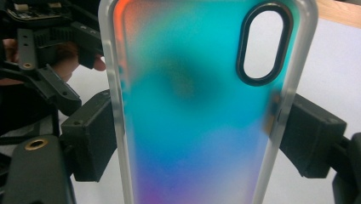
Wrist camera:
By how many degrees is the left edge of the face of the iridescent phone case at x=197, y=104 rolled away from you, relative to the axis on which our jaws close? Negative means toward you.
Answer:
1
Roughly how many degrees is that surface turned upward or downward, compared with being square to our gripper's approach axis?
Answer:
5° down
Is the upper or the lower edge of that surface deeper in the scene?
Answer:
Lower
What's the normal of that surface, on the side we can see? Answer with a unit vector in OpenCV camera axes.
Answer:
[-0.01, 0.39, -0.92]
